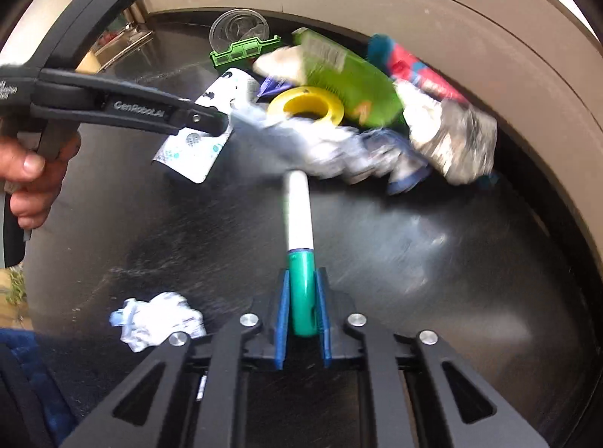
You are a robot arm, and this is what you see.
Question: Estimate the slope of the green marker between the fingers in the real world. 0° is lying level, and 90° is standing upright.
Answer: 1°

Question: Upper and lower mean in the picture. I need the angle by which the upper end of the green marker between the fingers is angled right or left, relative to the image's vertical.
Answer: left by 3°

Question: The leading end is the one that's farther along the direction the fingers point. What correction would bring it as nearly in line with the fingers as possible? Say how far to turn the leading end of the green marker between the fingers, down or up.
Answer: turn it down by 52°

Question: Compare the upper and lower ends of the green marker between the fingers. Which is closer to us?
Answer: lower

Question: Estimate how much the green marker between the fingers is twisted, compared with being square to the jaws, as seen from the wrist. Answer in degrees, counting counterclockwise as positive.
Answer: 4

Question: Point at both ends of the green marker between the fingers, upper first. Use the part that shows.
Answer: (296,170) and (304,336)

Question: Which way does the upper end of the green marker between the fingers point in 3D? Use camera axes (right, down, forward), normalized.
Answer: (-0.04, -0.92, 0.38)

